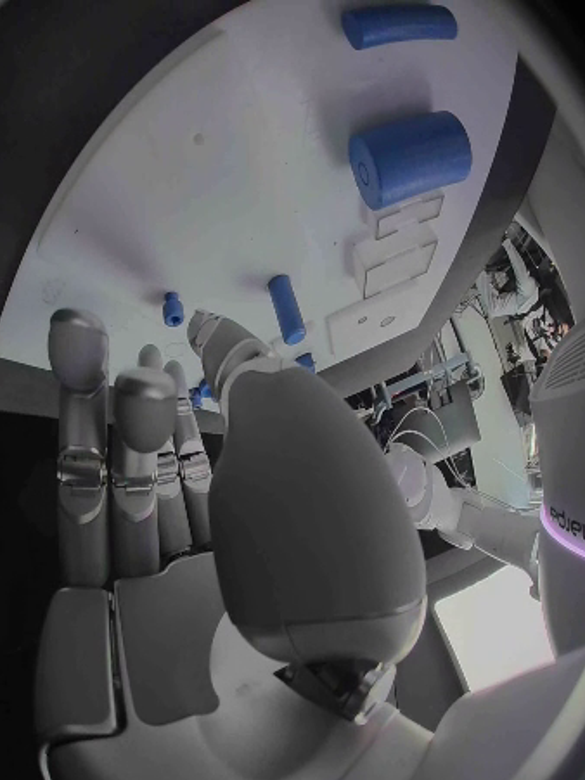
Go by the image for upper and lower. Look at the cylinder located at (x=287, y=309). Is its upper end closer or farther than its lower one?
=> farther
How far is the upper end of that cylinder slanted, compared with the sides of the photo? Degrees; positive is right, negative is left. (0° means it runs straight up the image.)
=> -18
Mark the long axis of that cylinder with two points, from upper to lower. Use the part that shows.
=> (x=276, y=276) and (x=297, y=342)
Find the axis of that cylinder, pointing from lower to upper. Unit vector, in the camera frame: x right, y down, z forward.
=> x=-0.31, y=-0.93, z=0.20
